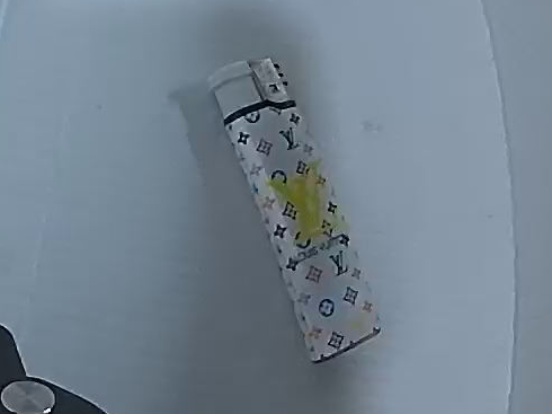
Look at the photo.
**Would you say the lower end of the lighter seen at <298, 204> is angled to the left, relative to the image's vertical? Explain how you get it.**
Ends: lower <345, 353>; upper <238, 60>
Result: No.

